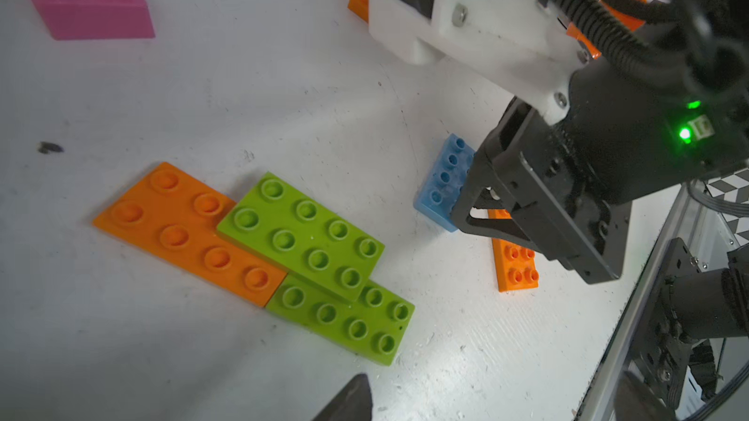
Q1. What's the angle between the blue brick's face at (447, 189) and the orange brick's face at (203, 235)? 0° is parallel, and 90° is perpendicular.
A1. 3°.

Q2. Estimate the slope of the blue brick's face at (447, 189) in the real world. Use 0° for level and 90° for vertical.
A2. 3°.

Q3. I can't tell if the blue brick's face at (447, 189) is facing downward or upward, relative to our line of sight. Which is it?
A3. Up.

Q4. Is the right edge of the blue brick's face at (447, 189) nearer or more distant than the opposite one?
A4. More distant.

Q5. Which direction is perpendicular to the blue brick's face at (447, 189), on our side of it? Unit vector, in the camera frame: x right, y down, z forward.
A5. [0.26, -0.33, -0.91]

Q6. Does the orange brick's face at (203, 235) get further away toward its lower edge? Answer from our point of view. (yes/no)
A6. No.

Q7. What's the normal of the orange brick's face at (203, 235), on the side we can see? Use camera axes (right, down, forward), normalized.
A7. [0.24, -0.28, -0.93]

